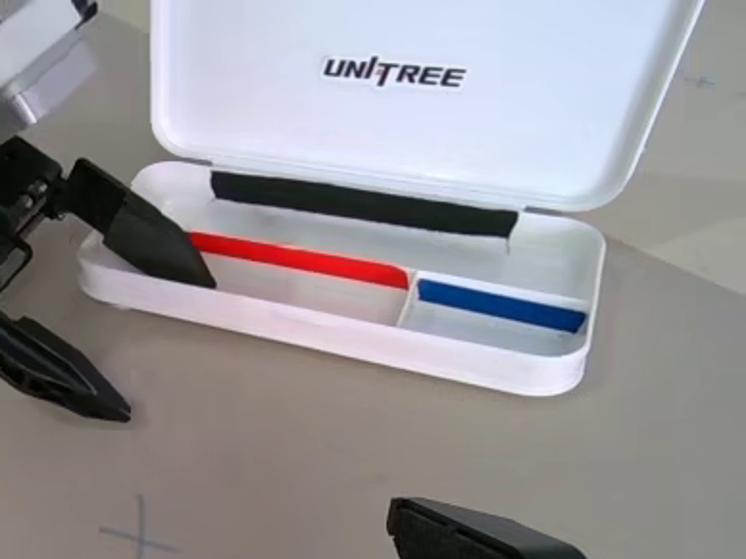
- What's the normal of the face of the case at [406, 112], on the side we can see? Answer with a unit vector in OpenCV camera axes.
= x=-0.21, y=0.42, z=-0.88
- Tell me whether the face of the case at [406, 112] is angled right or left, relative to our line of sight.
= Left.
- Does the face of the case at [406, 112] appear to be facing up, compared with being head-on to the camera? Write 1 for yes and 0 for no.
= 0
